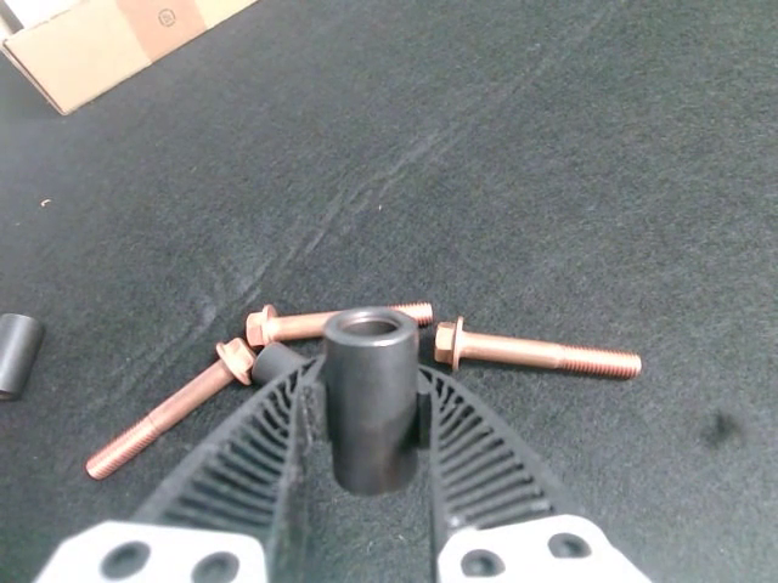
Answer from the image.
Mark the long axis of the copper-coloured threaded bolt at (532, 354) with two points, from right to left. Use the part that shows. (641, 367) and (435, 342)
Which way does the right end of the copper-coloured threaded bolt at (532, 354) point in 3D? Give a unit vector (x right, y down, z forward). x=0.99, y=0.11, z=-0.07
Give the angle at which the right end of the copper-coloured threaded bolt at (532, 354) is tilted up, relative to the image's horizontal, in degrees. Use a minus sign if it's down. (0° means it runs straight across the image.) -7
